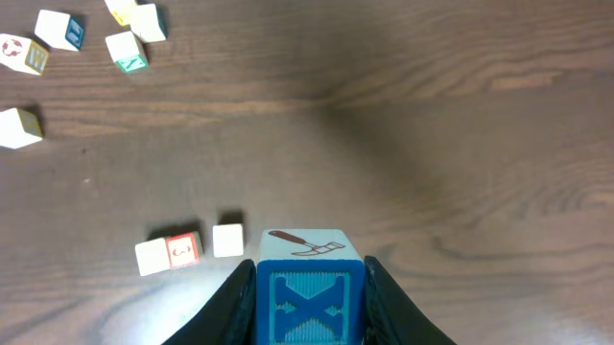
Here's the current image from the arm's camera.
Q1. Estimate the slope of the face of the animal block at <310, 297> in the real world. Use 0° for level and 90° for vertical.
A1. 4 degrees

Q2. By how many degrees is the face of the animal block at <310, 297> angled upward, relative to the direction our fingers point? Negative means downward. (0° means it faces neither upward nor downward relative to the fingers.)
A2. 29

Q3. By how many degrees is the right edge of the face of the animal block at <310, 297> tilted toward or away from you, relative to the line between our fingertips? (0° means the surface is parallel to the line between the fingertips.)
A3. 6 degrees away from me

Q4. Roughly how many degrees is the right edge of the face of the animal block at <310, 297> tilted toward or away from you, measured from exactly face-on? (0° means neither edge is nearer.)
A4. 7 degrees away from me

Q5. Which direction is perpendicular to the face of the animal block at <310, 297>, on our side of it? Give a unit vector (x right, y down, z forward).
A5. (0.10, -0.07, -0.99)

